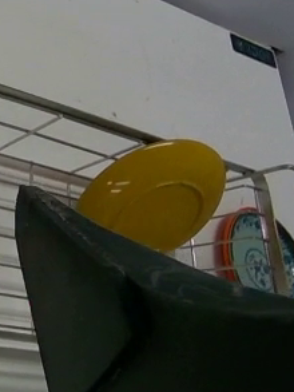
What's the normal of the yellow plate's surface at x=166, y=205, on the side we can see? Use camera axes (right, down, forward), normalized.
(0.53, 0.59, -0.60)
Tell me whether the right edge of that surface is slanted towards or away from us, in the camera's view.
Away.
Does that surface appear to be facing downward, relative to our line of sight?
Yes.
